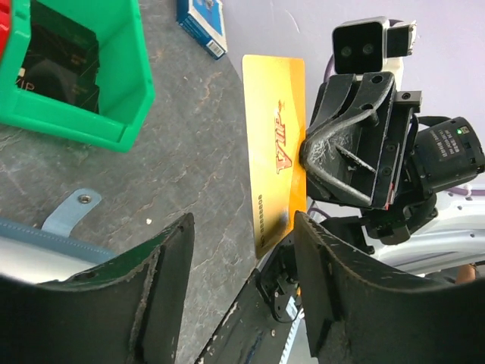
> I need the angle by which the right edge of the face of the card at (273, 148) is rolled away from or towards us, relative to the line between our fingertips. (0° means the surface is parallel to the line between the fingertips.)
54° away
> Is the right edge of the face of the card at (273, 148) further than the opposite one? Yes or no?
yes
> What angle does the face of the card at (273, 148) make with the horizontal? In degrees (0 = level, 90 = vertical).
28°
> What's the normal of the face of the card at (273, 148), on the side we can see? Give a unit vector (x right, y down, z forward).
[0.80, 0.10, -0.59]
